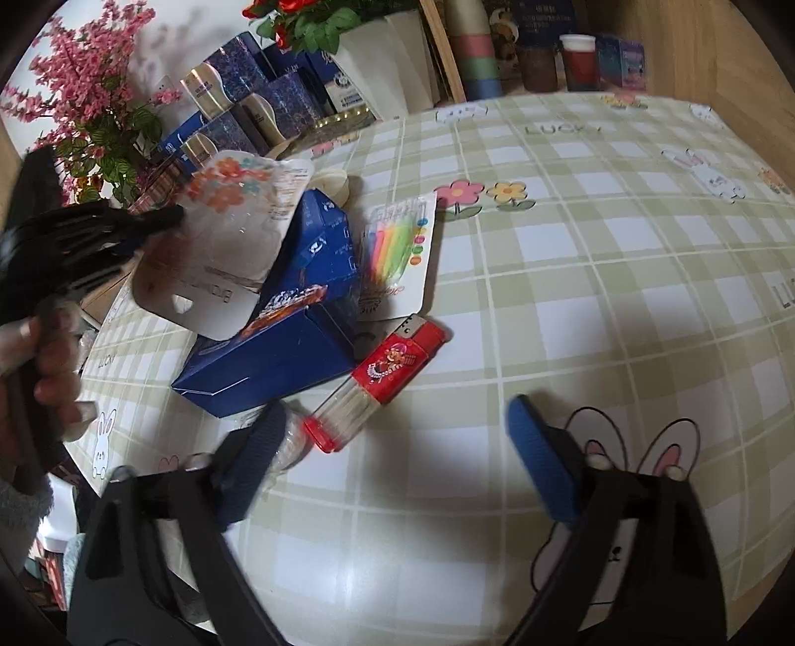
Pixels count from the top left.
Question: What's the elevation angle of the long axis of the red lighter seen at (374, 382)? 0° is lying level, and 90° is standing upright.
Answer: 4 deg.

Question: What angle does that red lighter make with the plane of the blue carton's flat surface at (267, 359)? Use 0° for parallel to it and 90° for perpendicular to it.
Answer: 24 deg.

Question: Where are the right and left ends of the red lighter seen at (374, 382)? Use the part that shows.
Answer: (434, 322) and (313, 441)

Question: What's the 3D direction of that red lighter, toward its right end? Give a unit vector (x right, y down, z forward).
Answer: (0.71, -0.70, 0.10)

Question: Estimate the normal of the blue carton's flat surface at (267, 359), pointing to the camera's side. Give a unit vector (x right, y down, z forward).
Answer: (0.15, 0.63, -0.77)

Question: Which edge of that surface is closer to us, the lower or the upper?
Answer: The upper edge.

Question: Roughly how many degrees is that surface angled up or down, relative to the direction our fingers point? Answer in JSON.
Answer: {"direction": "down", "degrees": 24}

